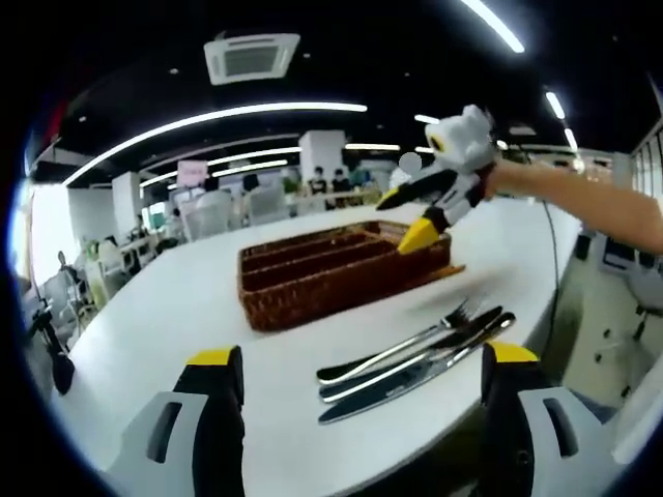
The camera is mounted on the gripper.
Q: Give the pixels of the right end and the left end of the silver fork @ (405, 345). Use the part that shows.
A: (487, 298) and (318, 380)
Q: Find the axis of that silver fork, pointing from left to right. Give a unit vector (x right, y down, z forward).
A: (0.94, -0.21, 0.28)
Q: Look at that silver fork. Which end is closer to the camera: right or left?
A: left
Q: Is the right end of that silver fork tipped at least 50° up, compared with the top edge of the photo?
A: no
